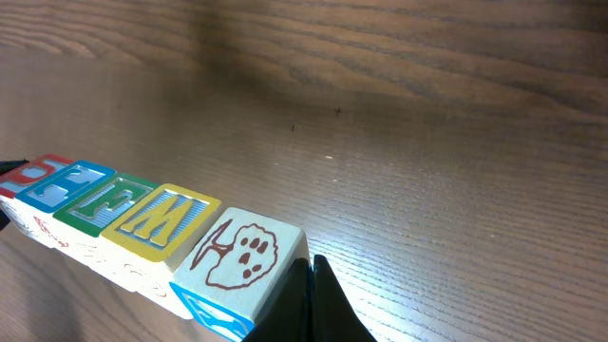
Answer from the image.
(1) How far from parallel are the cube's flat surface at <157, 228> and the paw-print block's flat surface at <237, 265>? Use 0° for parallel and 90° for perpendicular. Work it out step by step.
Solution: Normal (right, down, forward): x=-0.12, y=-0.79, z=-0.60
Other normal: x=-0.12, y=-0.74, z=-0.66
Result: 5°.
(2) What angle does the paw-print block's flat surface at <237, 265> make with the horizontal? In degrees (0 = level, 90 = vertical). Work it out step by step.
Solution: Normal (right, down, forward): x=-0.12, y=-0.74, z=-0.66
Up: x=-0.37, y=-0.03, z=-0.93
Result: 47°.
